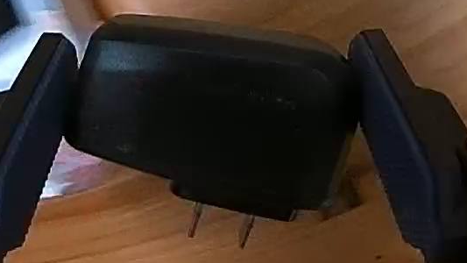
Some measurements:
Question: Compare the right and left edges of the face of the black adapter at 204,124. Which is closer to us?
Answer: right

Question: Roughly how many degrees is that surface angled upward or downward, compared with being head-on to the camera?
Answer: down by 16 degrees

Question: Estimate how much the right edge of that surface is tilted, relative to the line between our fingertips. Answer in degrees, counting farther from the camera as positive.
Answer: -11

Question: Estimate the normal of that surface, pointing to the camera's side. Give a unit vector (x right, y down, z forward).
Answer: (-0.16, 0.28, -0.95)

